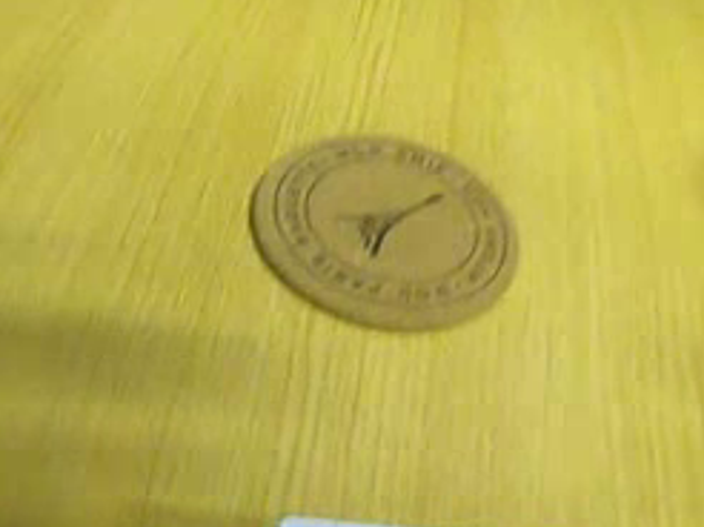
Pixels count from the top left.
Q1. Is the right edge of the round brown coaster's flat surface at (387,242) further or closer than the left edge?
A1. further

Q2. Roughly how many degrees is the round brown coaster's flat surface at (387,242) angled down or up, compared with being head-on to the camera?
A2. 43° up

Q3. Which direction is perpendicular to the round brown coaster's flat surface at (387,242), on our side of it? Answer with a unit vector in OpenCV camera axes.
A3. x=0.21, y=-0.64, z=-0.74

